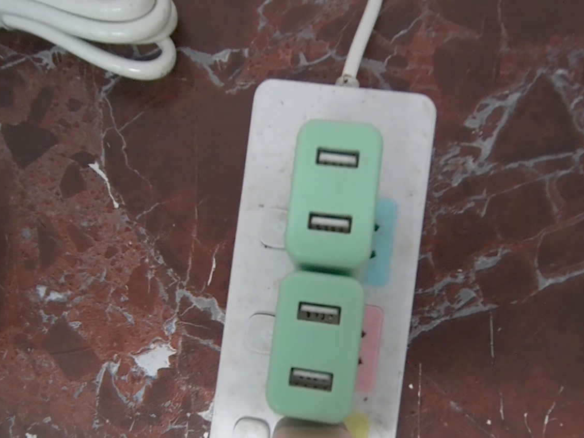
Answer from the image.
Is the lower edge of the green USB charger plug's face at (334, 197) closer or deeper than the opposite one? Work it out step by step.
Normal (right, down, forward): (-0.12, -0.29, -0.95)
Result: closer
